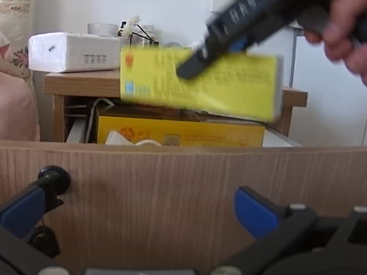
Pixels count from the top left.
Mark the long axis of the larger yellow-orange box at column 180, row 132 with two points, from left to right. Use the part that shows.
column 97, row 124 and column 263, row 138
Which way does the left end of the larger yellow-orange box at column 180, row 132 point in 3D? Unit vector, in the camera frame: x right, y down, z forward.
x=-0.92, y=-0.07, z=-0.38
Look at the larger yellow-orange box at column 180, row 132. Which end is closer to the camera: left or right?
The left end
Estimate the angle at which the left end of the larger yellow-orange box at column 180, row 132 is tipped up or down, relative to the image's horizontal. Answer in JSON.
{"direction": "up", "degrees": 5}
